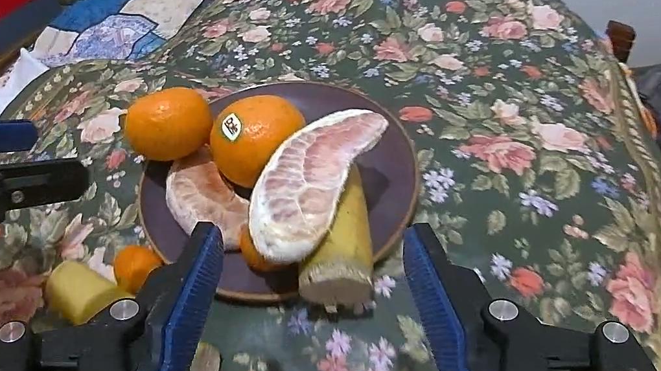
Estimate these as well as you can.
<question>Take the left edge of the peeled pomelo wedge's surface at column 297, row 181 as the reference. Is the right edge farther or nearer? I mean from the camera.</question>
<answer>Nearer</answer>
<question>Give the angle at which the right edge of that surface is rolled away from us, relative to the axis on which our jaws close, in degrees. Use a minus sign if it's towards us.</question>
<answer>-10</answer>
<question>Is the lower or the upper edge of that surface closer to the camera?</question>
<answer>Lower</answer>
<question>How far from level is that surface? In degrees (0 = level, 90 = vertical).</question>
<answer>7 degrees</answer>
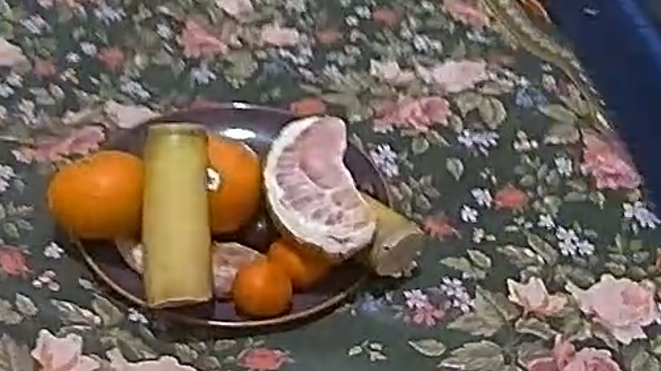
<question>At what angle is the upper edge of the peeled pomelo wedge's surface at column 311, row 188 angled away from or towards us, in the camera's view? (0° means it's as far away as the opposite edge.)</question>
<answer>42 degrees away</answer>
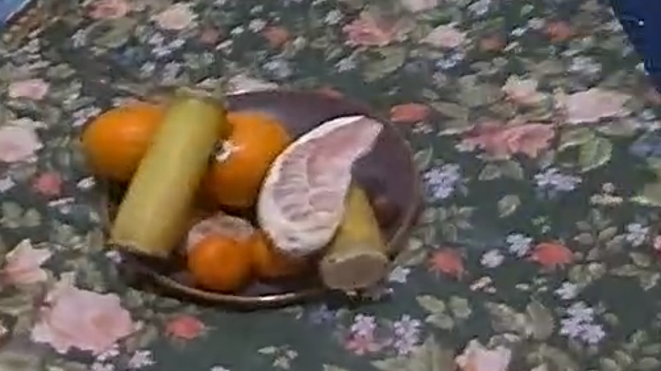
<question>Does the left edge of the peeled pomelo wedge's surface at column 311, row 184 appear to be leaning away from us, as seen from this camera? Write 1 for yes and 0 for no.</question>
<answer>1</answer>
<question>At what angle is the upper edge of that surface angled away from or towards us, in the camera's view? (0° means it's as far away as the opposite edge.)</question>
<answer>46 degrees away</answer>
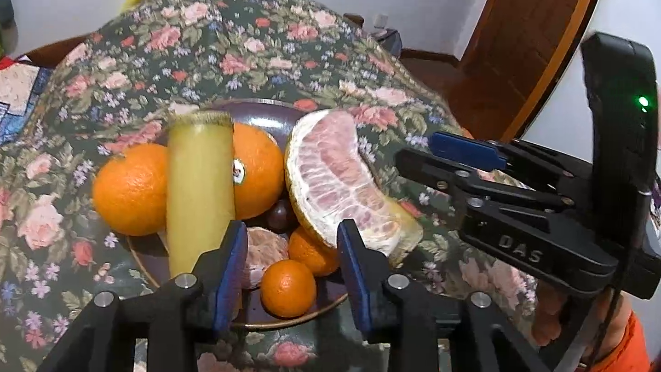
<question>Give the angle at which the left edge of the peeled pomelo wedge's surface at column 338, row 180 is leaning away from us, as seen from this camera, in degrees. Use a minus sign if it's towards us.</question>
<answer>-12</answer>
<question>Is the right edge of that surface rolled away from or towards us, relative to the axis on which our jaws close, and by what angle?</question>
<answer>2 degrees away</answer>
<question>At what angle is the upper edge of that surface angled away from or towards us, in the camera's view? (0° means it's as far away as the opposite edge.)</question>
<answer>35 degrees away</answer>
